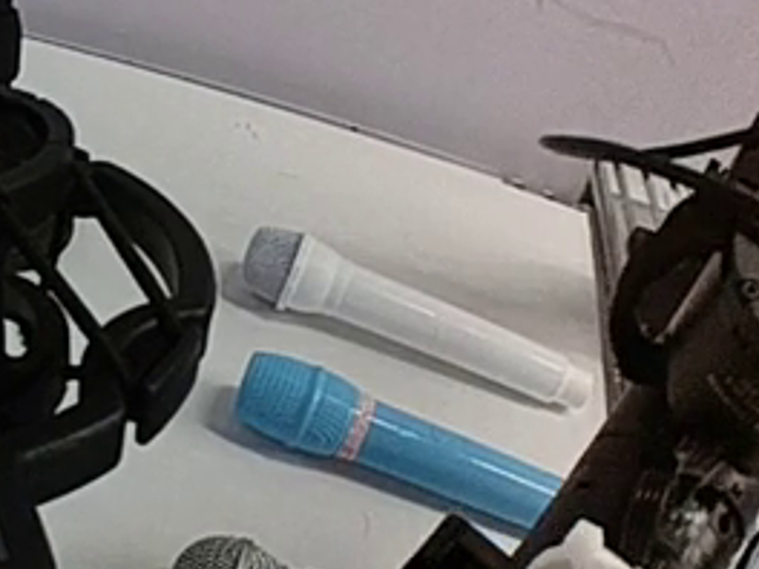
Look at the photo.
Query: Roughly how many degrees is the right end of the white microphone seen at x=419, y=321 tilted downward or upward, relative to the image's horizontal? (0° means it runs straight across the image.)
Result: 23 deg down
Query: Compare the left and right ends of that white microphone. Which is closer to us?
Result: Left
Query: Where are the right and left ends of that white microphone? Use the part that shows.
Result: x=590, y=395 and x=246, y=251
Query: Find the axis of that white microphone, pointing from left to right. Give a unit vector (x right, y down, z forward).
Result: x=0.92, y=0.37, z=0.15
